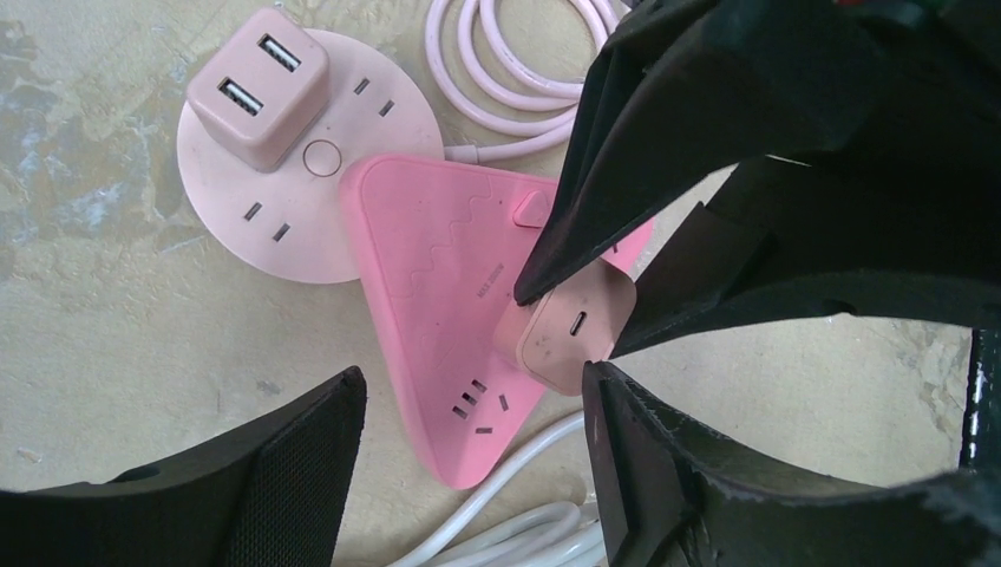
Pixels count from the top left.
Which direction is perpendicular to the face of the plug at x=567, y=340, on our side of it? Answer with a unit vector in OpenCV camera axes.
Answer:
(0.16, -0.03, -0.99)
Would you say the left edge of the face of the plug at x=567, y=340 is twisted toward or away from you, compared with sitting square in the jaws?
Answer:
toward me
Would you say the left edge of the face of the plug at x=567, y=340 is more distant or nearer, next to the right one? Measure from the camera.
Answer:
nearer
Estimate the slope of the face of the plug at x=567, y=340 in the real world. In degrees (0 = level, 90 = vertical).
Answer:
5°
